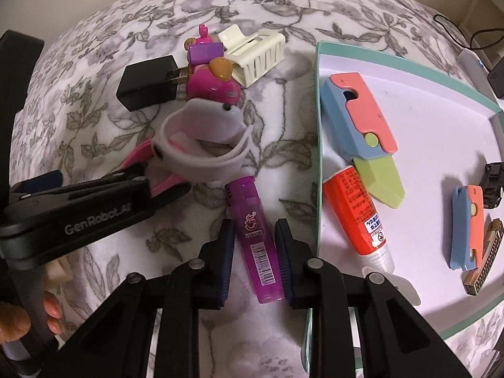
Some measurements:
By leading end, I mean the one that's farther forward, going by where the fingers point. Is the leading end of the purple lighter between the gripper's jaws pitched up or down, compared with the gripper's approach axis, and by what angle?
56° up
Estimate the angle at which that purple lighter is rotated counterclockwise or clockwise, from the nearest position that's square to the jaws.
21° counterclockwise
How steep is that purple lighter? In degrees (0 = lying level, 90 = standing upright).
0°
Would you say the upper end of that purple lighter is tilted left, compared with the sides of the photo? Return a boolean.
true
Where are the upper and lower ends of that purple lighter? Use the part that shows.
236,178 and 275,301
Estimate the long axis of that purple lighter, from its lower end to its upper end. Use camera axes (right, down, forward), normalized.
[-0.30, -0.92, 0.24]
